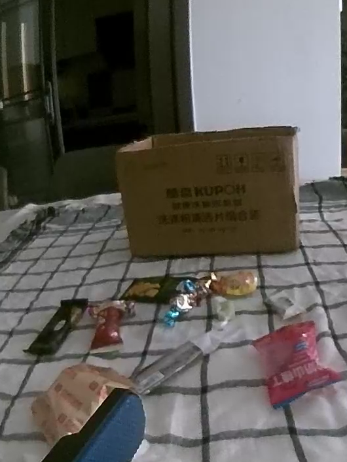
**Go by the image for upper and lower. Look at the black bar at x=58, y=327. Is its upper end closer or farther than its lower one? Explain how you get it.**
Ends: upper x=84, y=296; lower x=34, y=359
Axis, lower to upper (right, down, forward): [0.34, -0.42, 0.84]
Result: farther

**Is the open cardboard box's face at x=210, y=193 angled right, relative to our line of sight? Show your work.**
Normal (right, down, forward): [-0.28, 0.37, -0.89]
Result: no

